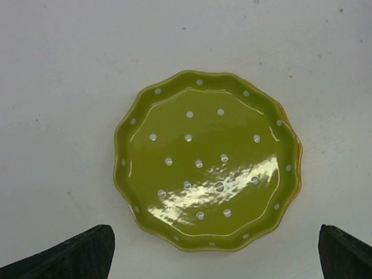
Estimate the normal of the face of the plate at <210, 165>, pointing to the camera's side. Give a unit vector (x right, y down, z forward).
(0.04, -0.29, -0.96)
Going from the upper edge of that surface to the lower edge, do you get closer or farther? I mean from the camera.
closer
